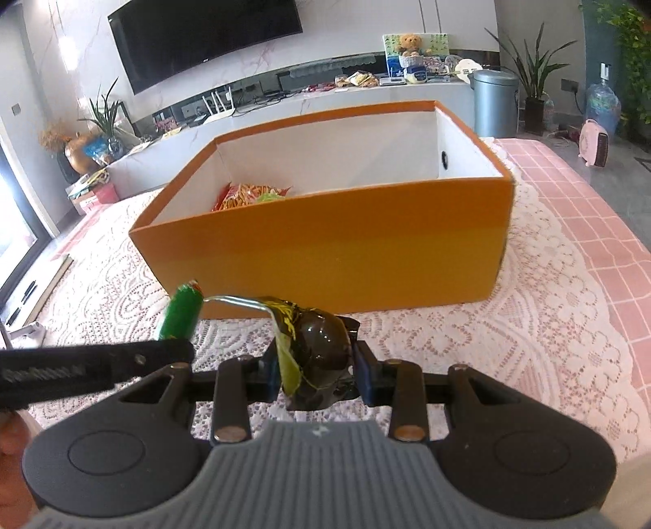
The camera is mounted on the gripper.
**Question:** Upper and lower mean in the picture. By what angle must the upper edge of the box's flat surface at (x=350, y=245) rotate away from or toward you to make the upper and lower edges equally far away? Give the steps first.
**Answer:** Normal (right, down, forward): (-0.07, 0.68, -0.73)
Result: Turn it away from me by 39 deg

